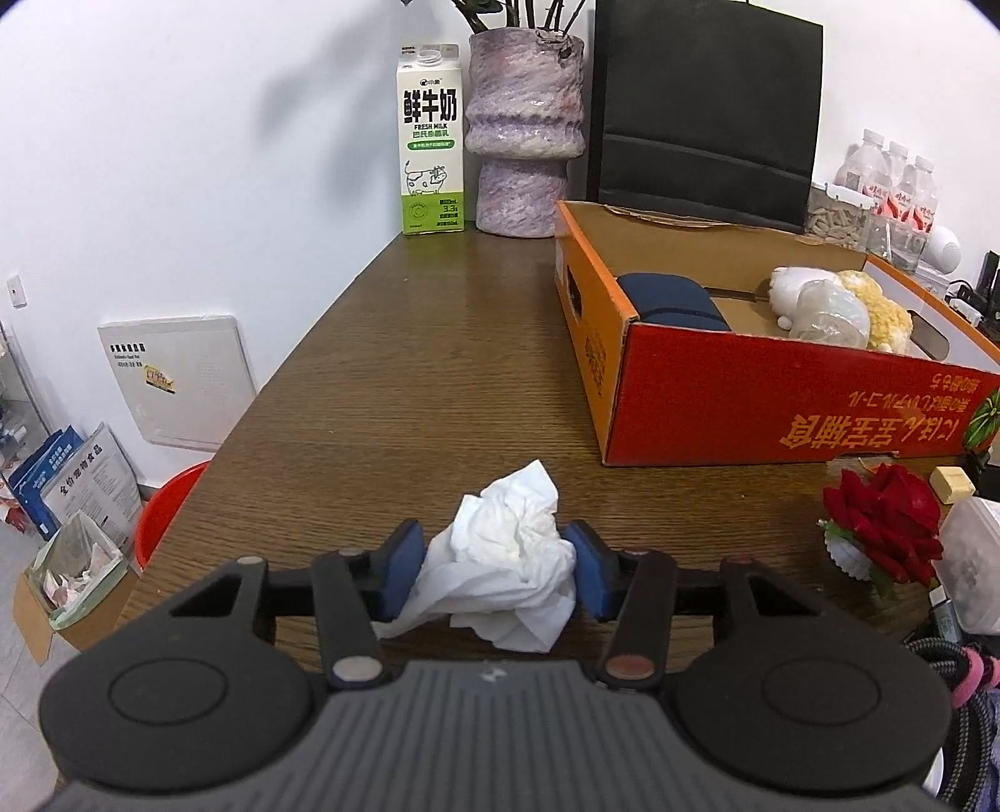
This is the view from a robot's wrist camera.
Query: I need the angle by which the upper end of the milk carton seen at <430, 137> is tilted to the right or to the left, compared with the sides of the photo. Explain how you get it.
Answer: Ends: upper <427, 44>; lower <436, 231>
Result: 3° left
